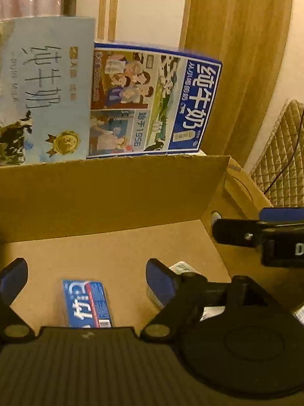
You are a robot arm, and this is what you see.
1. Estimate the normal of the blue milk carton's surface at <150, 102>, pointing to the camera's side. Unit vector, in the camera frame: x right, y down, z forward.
[0.41, 0.69, -0.60]
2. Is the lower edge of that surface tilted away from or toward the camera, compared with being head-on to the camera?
away
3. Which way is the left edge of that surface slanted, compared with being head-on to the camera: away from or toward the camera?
toward
